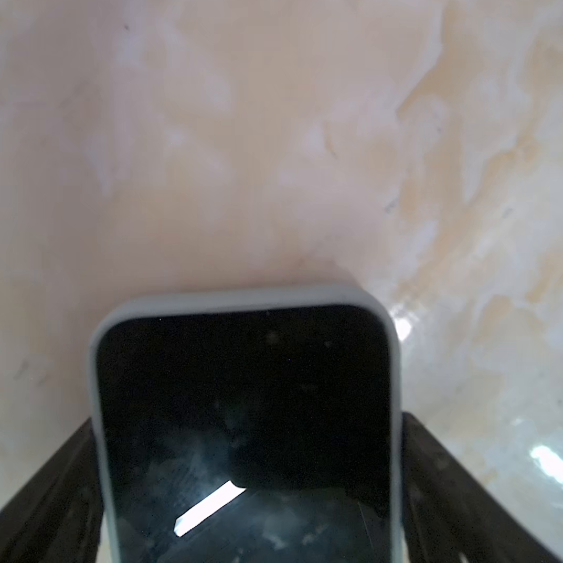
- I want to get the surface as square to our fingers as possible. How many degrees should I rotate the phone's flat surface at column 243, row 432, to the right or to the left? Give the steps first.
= Normal (right, down, forward): x=0.10, y=0.21, z=-0.97
Fingers: x=-0.09, y=-0.56, z=0.82
Result: 0 degrees
